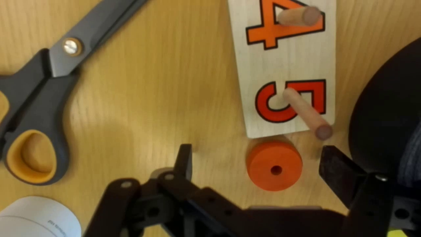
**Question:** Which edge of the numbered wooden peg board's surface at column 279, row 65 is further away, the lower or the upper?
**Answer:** Lower.

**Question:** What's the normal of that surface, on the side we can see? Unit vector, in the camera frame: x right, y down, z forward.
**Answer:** [-0.03, 0.35, -0.94]

